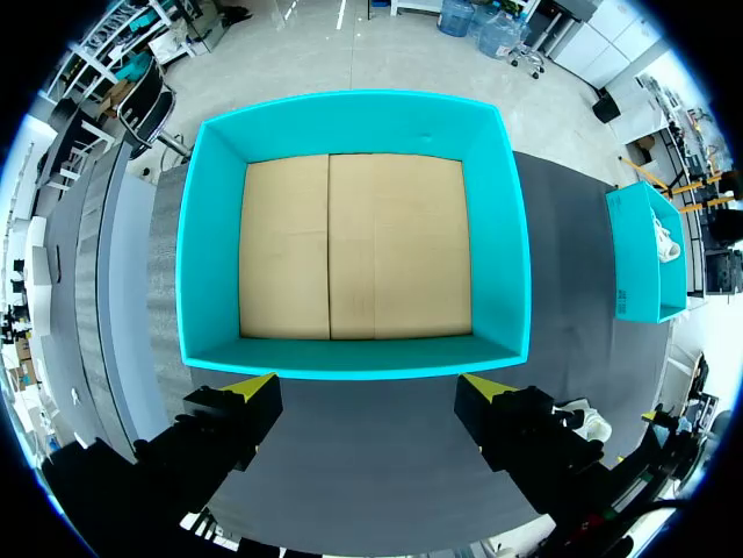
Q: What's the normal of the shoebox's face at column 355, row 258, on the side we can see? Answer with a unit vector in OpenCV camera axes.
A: (0.03, -0.03, -1.00)
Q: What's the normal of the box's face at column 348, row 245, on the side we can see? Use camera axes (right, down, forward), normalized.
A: (0.03, -0.03, -1.00)
